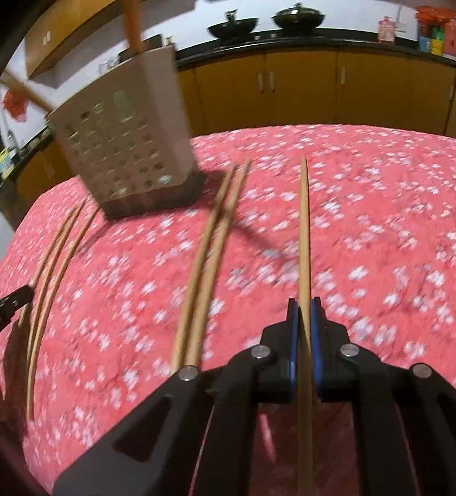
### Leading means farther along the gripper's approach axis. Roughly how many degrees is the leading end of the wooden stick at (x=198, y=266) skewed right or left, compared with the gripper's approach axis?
Left by 2°

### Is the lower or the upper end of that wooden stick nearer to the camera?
Lower

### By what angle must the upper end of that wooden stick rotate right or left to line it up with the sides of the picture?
Turn it left by 15°

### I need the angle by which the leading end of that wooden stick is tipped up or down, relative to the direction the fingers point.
Up by 36°

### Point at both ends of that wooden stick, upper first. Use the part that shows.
(x=234, y=163) and (x=176, y=372)

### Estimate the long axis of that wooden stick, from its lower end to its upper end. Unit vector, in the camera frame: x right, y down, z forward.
x=0.18, y=-0.77, z=0.61

